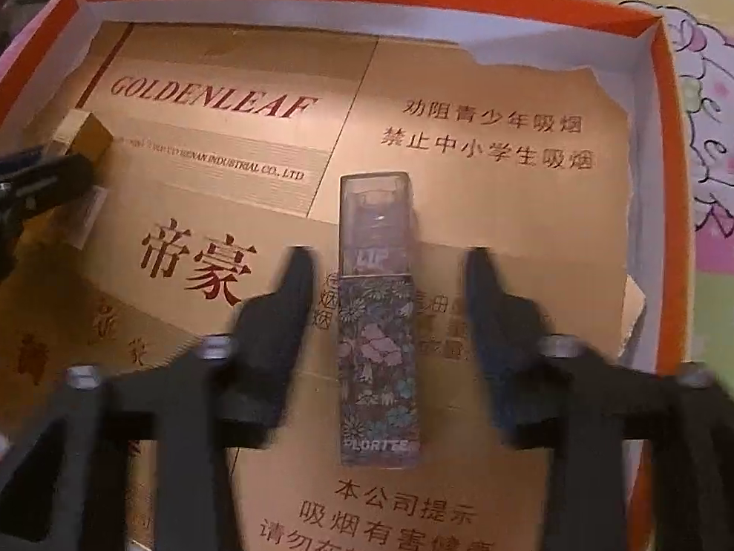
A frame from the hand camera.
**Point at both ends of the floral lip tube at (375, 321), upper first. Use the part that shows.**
(370, 173) and (381, 468)

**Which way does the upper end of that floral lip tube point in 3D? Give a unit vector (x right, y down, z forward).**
(-0.02, -0.97, 0.25)

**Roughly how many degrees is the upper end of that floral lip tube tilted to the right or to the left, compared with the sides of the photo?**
to the left by 2°

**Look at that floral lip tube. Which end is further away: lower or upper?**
the upper end

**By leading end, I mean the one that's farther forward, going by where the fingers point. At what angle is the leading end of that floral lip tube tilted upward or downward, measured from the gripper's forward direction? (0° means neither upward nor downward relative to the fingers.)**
upward by 44°

